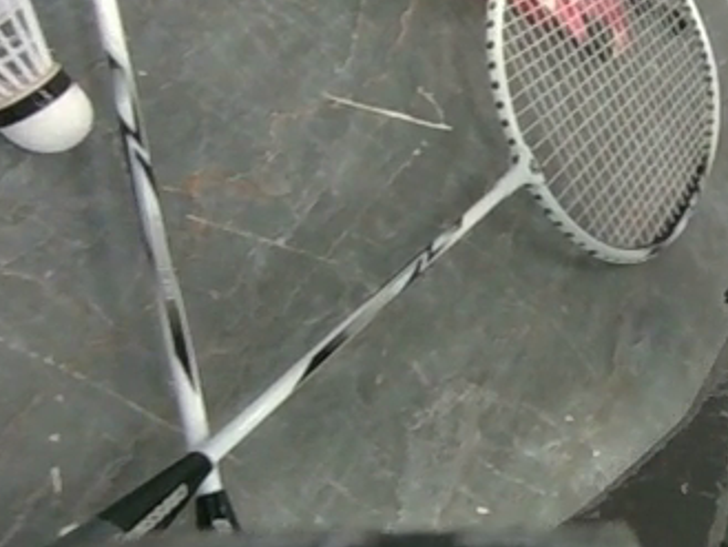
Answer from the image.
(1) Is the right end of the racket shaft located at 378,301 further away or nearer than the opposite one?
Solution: further away
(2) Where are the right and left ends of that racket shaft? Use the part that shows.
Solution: 527,167 and 209,455
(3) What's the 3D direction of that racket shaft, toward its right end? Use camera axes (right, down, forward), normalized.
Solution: (0.57, -0.52, 0.64)
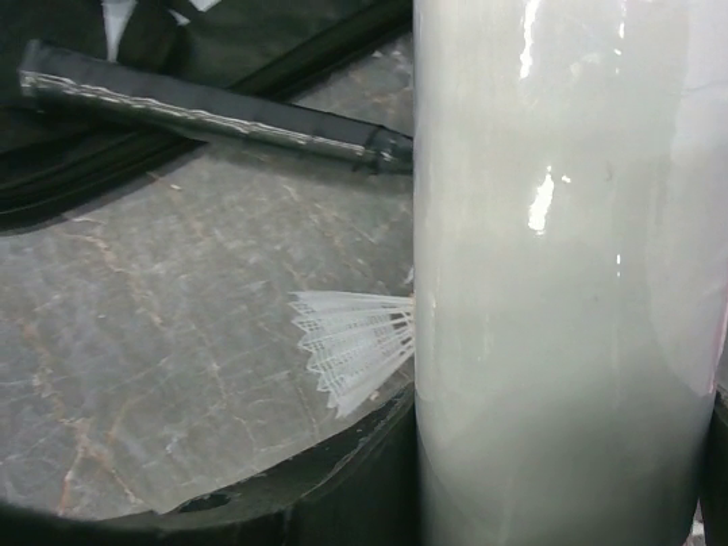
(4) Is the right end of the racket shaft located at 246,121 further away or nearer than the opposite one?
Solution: nearer
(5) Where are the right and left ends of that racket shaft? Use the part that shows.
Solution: 413,156 and 18,71
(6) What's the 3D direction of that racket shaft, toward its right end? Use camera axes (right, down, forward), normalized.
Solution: (0.98, 0.16, -0.11)
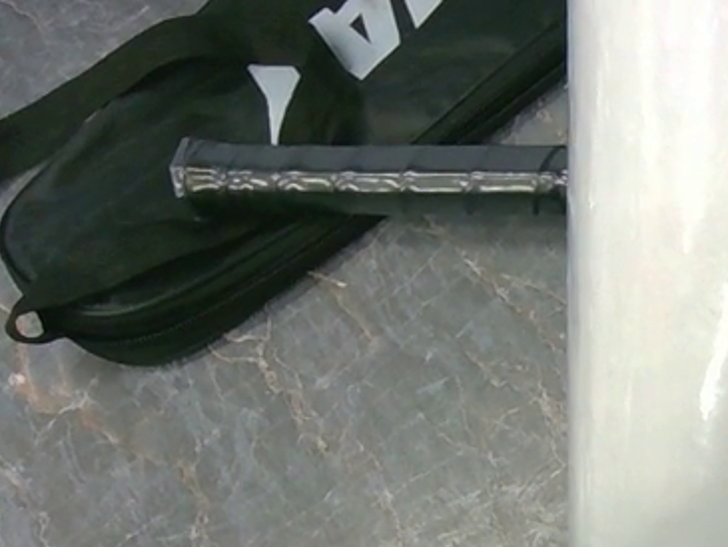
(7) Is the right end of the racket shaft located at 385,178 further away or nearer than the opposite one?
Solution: nearer
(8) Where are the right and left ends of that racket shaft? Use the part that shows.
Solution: 567,178 and 172,177
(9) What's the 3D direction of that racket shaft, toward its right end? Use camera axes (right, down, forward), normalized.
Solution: (0.88, -0.04, -0.48)
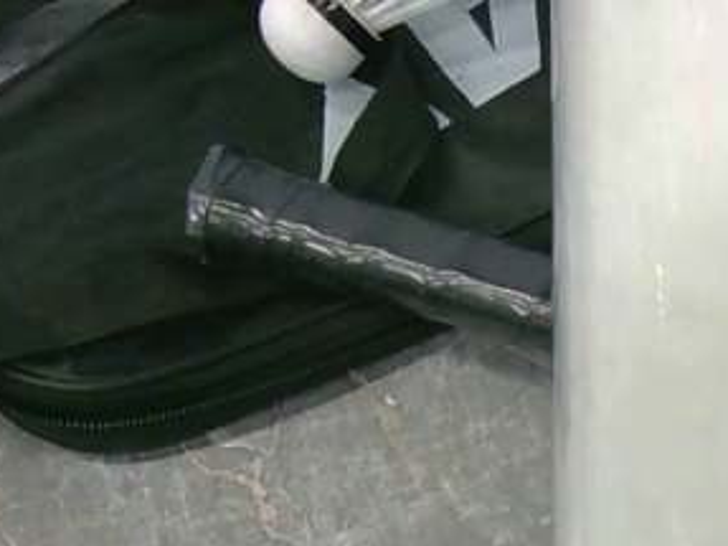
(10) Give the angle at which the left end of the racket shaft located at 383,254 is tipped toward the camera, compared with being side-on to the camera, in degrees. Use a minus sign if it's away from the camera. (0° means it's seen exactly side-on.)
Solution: -19
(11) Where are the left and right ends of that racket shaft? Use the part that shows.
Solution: 187,194 and 555,307
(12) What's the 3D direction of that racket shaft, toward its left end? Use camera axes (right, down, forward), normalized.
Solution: (-0.91, -0.24, 0.33)
